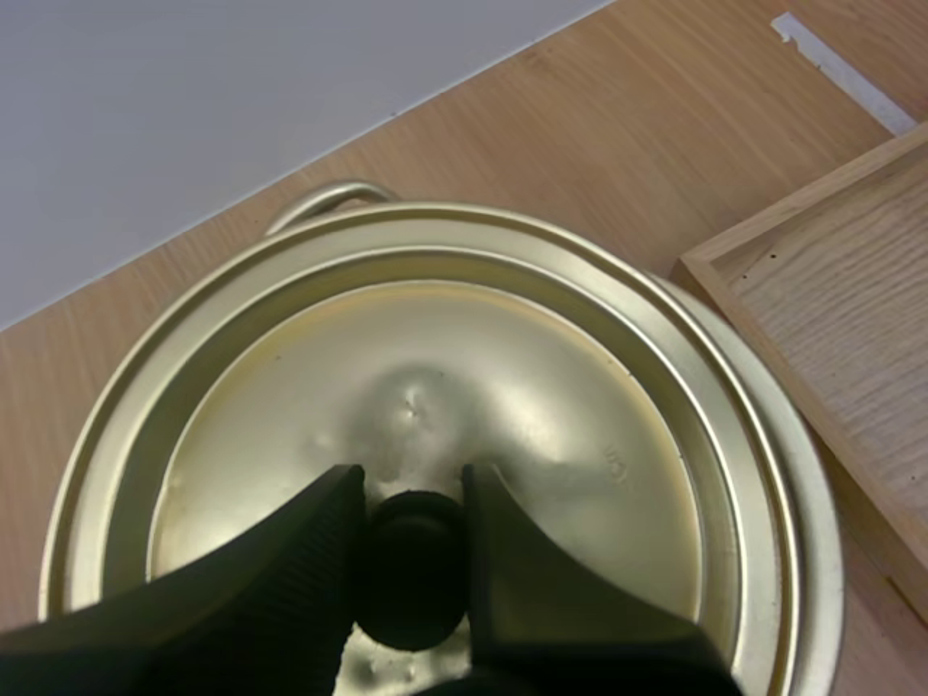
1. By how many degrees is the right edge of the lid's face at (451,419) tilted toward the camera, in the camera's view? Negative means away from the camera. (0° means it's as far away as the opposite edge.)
4
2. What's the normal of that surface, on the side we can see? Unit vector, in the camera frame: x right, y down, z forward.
x=-0.05, y=-0.17, z=-0.98
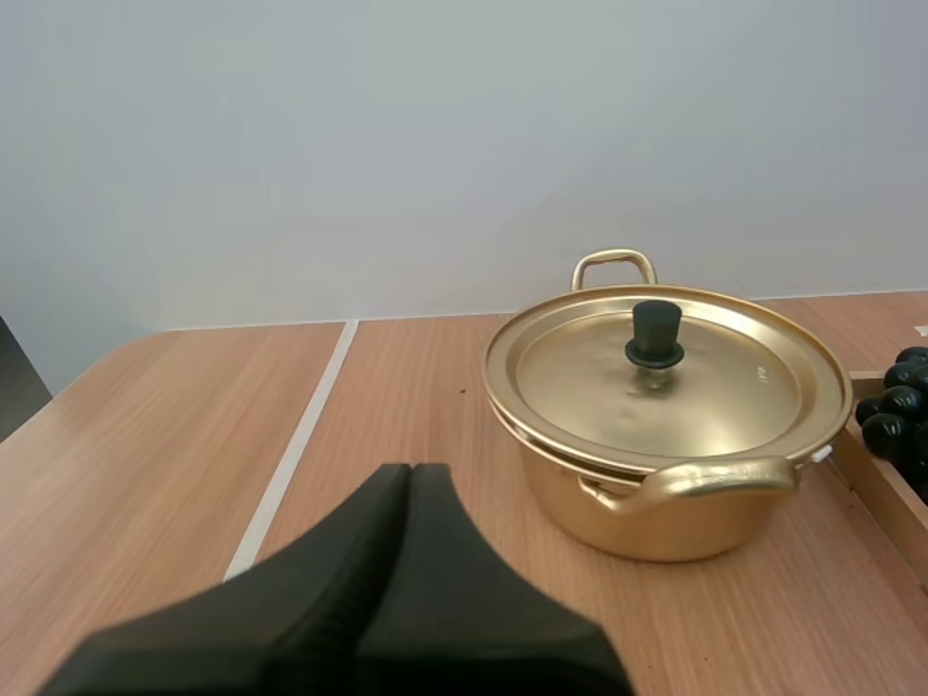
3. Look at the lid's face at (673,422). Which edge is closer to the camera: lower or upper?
Lower
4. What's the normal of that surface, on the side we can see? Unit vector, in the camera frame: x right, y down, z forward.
x=-0.08, y=-0.86, z=-0.50
